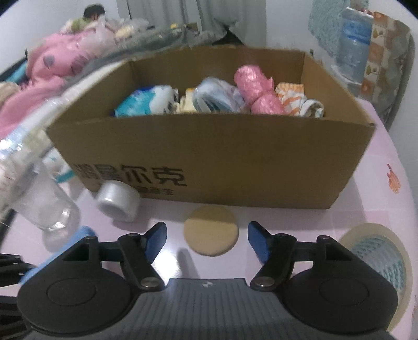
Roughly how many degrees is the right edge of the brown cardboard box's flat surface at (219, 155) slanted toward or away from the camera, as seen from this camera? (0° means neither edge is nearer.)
Toward by 9°.

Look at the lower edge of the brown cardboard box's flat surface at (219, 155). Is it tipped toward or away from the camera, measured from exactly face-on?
Away.

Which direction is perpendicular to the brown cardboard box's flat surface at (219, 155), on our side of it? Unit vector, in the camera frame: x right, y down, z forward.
[-0.14, 0.75, -0.64]

